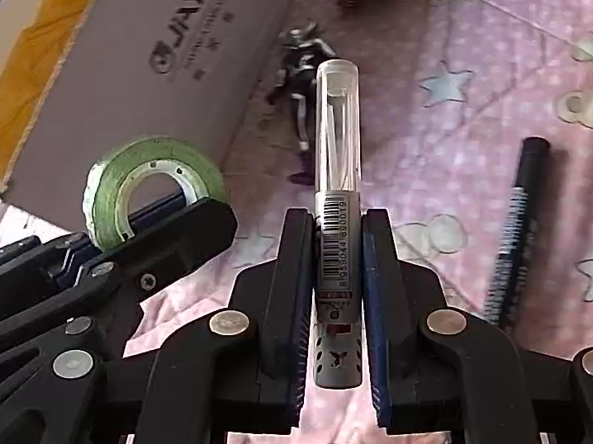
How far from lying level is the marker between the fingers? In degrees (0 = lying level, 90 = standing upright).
7 degrees
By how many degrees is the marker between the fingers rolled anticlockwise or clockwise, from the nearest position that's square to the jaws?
clockwise by 1 degree
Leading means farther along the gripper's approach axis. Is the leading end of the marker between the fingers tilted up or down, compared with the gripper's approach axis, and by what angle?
up by 49 degrees
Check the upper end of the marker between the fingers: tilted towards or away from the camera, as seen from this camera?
away from the camera
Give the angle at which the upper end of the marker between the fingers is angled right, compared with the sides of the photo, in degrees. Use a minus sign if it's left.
1
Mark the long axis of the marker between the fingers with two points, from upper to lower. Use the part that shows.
(341, 59) and (338, 388)
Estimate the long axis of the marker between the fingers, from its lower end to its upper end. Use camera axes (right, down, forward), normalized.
(0.04, -0.98, 0.20)
